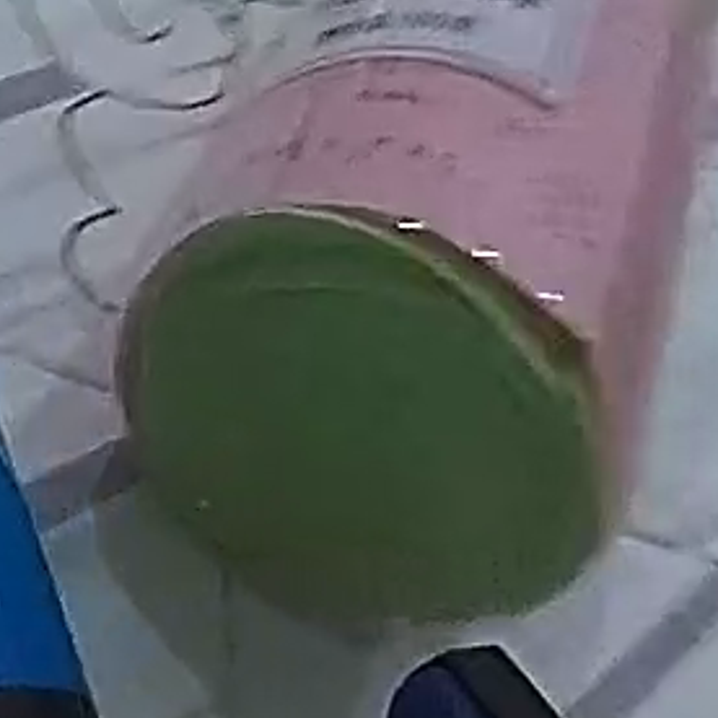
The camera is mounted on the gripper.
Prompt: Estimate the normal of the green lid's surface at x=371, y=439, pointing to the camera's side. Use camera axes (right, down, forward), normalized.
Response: x=-0.30, y=0.63, z=-0.71

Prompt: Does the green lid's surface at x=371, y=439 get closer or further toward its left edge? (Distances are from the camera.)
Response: further

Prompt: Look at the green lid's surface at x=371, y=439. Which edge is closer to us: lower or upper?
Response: the upper edge

